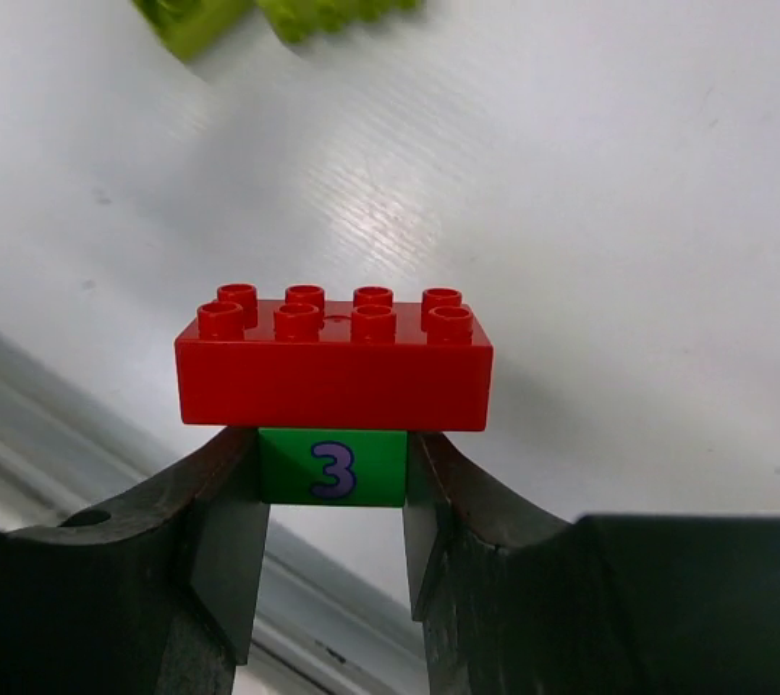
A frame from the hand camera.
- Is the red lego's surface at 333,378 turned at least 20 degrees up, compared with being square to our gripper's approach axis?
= yes
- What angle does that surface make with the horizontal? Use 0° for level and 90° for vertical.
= 14 degrees
